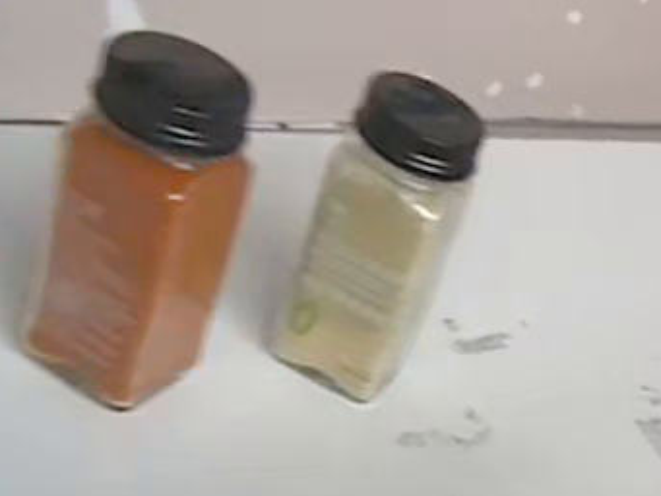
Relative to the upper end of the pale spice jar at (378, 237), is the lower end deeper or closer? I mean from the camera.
deeper

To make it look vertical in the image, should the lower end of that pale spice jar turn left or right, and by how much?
turn it 18 degrees right

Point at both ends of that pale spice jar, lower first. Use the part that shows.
(328, 389) and (429, 82)

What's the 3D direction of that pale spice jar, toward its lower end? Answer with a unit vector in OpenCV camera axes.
x=-0.29, y=0.84, z=0.46

